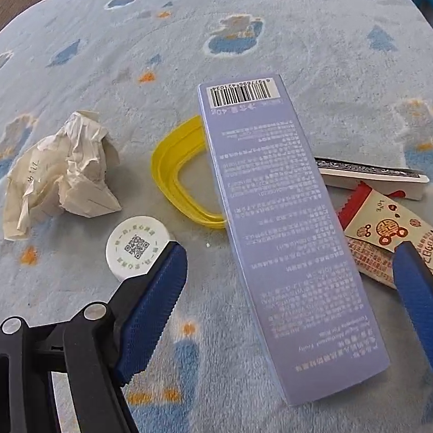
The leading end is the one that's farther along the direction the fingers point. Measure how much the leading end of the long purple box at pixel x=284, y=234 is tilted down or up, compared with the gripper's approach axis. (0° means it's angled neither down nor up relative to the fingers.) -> 49 degrees up
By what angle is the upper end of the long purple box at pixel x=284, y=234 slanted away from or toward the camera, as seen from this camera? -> 19 degrees away
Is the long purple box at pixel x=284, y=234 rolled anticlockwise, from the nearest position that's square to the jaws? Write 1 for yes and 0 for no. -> 1
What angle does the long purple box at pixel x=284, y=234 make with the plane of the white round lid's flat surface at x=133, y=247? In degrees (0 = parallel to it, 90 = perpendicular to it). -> 9 degrees
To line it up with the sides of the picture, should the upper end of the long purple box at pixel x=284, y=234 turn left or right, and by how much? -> turn it 18 degrees right
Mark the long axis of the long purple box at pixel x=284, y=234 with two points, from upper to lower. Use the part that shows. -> x=235, y=73 and x=337, y=393
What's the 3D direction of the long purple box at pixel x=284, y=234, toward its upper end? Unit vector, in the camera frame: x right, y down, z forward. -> [-0.21, -0.91, 0.35]
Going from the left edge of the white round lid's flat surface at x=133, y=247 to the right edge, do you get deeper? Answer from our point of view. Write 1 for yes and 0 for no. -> 0
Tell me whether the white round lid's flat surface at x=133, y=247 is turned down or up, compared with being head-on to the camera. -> up
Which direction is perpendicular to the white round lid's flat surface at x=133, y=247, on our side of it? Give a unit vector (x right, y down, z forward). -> [-0.14, -0.48, -0.87]
